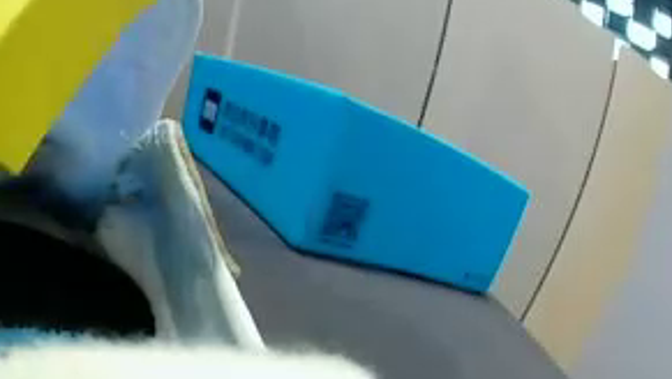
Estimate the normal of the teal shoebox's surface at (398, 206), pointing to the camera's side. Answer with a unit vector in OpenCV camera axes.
[0.52, 0.35, -0.78]
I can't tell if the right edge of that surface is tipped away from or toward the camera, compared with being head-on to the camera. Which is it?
Away from the camera.
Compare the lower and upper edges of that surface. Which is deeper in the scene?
The lower edge.
